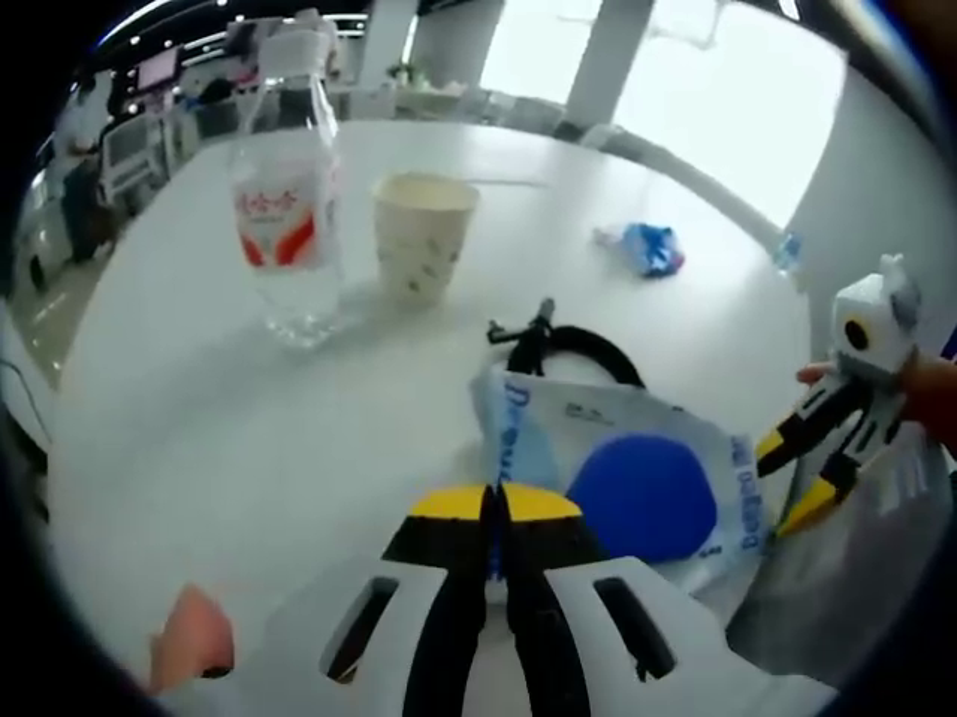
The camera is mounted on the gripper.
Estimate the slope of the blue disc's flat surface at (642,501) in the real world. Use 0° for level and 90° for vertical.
11 degrees
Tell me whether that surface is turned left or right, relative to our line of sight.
right
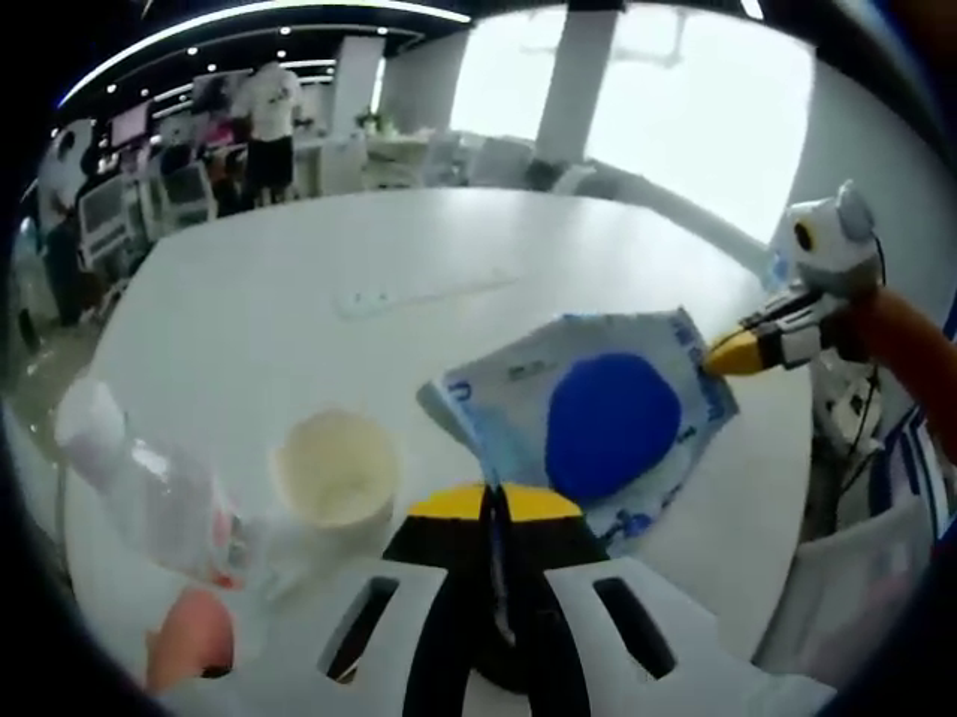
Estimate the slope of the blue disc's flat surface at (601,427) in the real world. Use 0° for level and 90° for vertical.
28 degrees
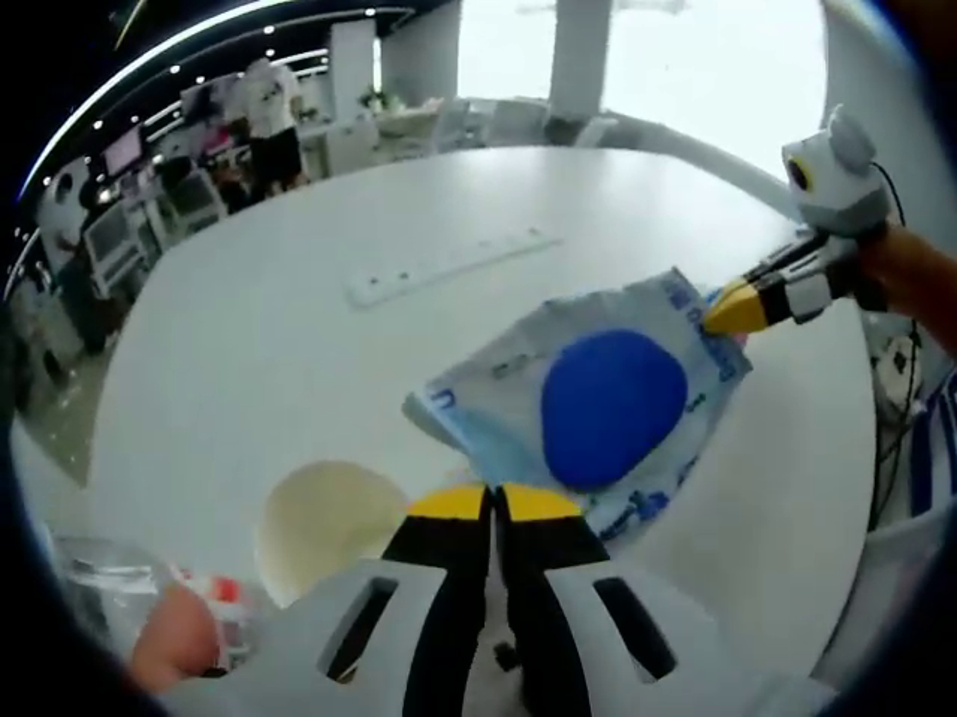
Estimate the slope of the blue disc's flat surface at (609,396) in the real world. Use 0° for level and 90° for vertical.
24 degrees
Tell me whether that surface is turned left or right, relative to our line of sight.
right
